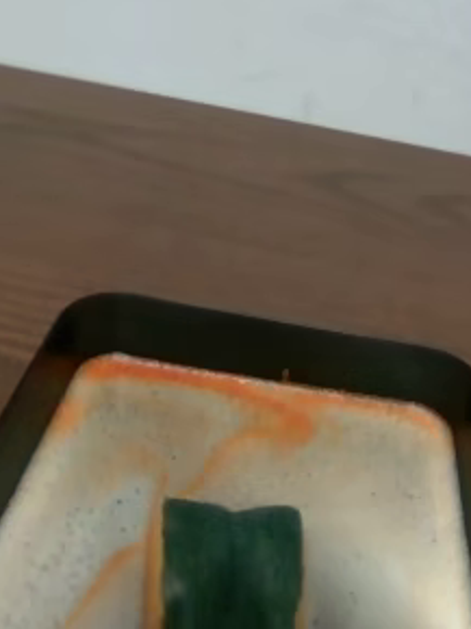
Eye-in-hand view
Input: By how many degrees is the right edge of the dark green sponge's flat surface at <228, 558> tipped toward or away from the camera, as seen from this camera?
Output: Away by 6°.
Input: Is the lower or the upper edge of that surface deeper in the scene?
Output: Upper.
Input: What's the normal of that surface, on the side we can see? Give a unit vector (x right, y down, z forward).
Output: (0.11, -0.71, -0.69)
